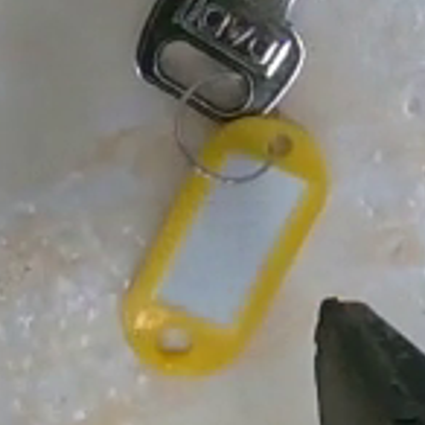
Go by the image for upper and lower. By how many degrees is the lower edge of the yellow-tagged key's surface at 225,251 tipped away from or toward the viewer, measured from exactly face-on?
away from the viewer by 22°
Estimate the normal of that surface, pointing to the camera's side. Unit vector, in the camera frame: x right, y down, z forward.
[0.03, 0.34, -0.94]
